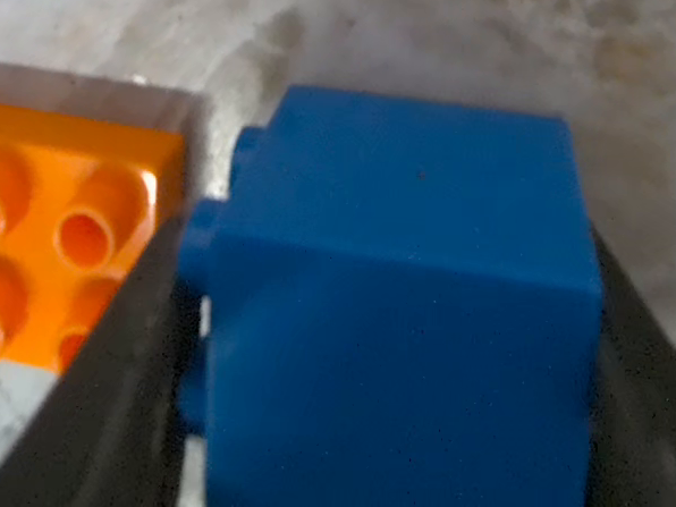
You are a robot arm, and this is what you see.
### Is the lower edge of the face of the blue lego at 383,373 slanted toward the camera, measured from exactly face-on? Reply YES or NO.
NO

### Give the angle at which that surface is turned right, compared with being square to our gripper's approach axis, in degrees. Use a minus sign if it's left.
-7

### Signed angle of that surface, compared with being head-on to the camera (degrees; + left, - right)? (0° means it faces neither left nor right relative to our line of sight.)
6

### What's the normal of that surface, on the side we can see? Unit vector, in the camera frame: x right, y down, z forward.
[-0.14, 0.49, -0.86]

